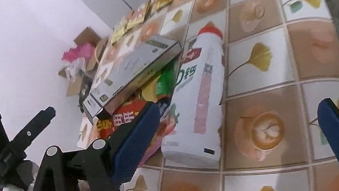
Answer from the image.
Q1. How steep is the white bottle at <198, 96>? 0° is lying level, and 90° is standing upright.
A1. 4 deg.

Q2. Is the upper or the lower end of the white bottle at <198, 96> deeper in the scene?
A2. Upper.

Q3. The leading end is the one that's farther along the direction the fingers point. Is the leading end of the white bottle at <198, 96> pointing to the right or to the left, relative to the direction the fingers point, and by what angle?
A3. 1 deg right.

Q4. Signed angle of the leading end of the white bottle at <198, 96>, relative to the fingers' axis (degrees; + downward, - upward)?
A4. -30

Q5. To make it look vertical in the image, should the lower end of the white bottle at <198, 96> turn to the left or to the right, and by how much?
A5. Turn it 8 deg right.

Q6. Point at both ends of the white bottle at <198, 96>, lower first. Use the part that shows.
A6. <190, 166> and <210, 25>

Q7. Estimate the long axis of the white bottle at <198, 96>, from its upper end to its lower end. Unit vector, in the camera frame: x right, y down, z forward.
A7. x=-0.22, y=0.85, z=-0.48

